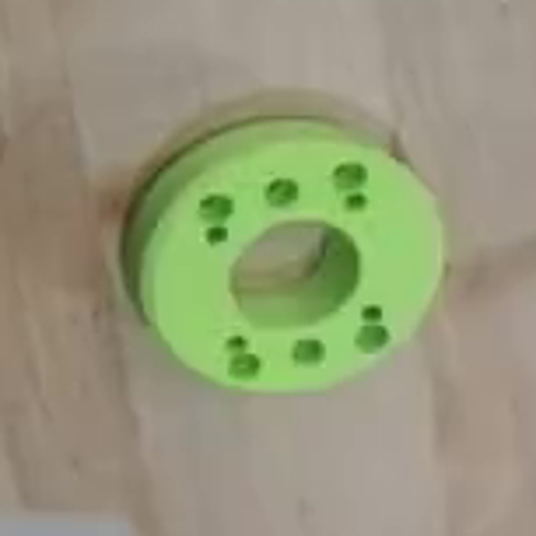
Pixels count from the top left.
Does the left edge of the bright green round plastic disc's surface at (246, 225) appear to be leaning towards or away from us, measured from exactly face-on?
towards
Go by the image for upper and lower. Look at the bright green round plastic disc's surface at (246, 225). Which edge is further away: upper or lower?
lower
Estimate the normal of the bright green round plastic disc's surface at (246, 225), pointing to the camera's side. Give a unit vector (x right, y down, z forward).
[0.40, 0.47, -0.79]
